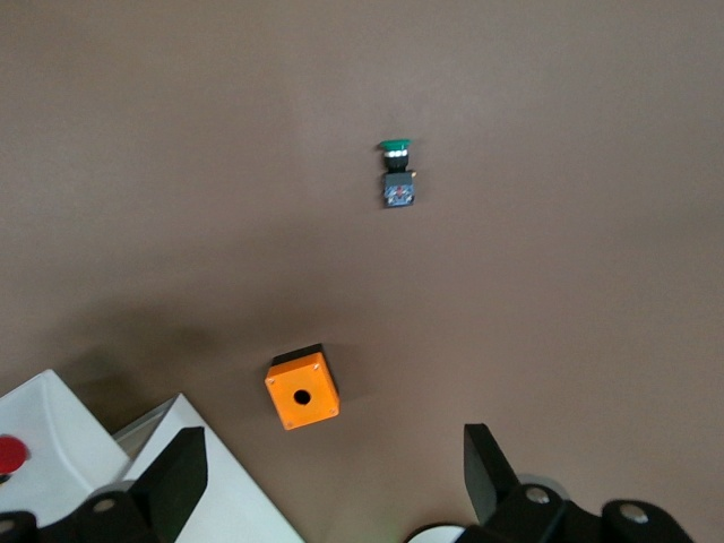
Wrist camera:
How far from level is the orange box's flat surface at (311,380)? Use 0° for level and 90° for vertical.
1 degree
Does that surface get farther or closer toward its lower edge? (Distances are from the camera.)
farther
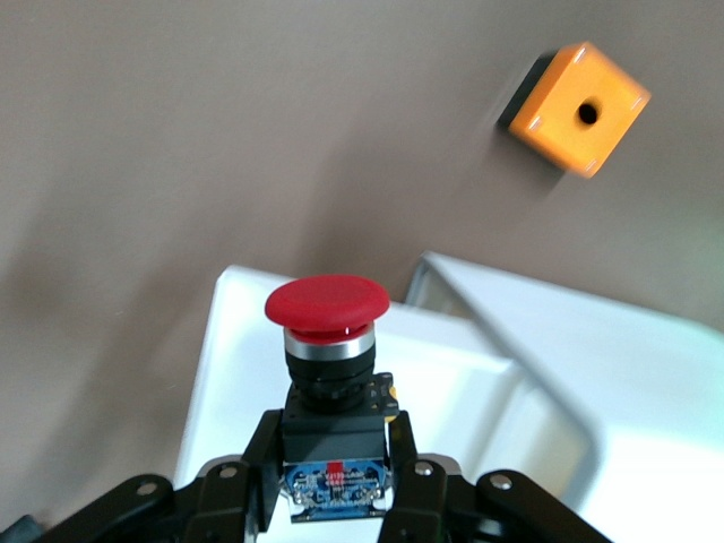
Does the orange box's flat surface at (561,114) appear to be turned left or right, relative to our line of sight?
right
